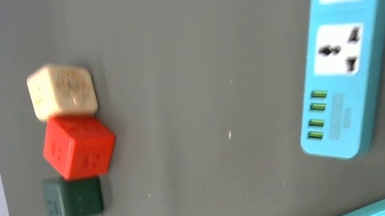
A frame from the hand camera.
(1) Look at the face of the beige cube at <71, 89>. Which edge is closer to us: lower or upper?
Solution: the lower edge
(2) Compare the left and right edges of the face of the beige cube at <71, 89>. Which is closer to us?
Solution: the left edge
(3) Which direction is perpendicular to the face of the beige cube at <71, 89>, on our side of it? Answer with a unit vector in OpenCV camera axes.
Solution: x=0.67, y=-0.27, z=-0.69
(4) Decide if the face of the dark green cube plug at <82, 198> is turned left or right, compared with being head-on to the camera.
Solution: right
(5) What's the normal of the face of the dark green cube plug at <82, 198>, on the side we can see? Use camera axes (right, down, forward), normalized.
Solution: x=0.71, y=-0.10, z=-0.69
